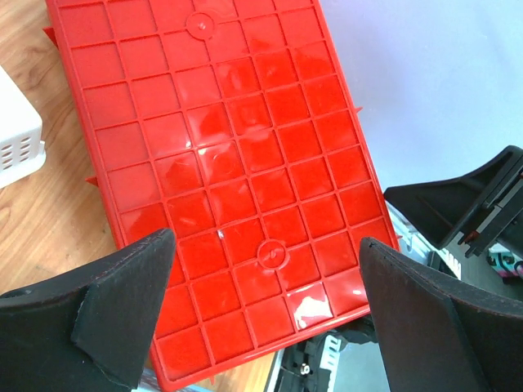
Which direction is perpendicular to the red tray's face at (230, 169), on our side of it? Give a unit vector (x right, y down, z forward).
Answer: (0.18, -0.10, -0.98)
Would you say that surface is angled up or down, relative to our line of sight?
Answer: up
